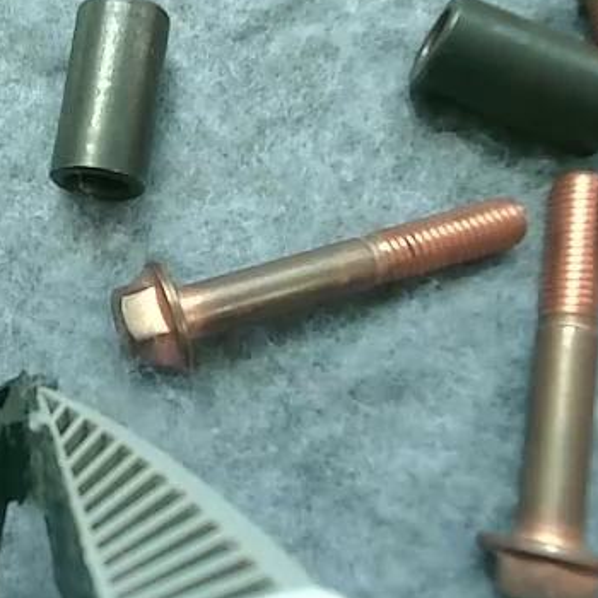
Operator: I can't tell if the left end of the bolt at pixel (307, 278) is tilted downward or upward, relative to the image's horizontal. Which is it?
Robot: Downward
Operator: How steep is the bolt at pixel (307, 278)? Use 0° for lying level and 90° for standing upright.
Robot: 8 degrees
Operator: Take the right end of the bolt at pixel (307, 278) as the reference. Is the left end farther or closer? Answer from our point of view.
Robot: Closer
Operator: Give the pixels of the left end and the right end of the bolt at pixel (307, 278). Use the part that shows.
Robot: (119, 332) and (526, 216)
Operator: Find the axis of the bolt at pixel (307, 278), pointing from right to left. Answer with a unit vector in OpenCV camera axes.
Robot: [-0.88, 0.27, -0.39]
